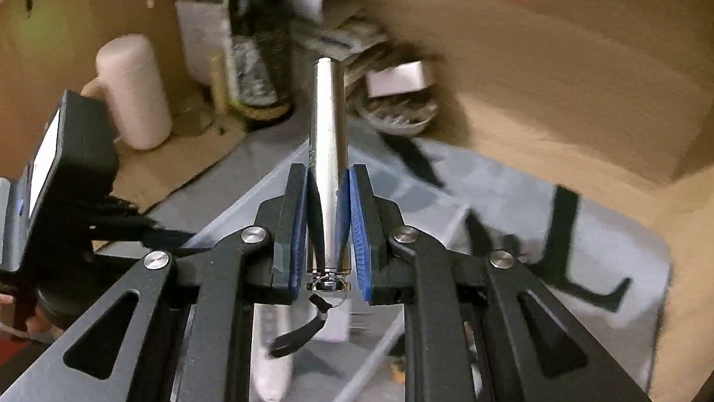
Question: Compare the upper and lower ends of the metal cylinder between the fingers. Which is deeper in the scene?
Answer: Upper.

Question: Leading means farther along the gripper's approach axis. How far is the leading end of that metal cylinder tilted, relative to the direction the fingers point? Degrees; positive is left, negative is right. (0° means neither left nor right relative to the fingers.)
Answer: -1

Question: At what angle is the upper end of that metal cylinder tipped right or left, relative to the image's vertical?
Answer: 1 degree right.

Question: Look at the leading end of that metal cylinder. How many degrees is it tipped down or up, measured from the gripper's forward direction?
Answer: 35 degrees up.

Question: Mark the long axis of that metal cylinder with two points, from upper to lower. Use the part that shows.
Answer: (328, 58) and (326, 289)

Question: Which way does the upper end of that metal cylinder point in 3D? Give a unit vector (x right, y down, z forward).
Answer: x=-0.04, y=-0.93, z=0.37

